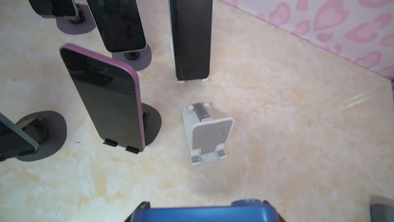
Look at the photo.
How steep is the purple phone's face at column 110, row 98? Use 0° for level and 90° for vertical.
69 degrees

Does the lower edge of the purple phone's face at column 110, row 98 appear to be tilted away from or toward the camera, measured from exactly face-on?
away

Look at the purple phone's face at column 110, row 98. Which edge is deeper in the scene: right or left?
left

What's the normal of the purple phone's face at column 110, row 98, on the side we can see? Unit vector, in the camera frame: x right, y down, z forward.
[-0.21, 0.67, -0.71]

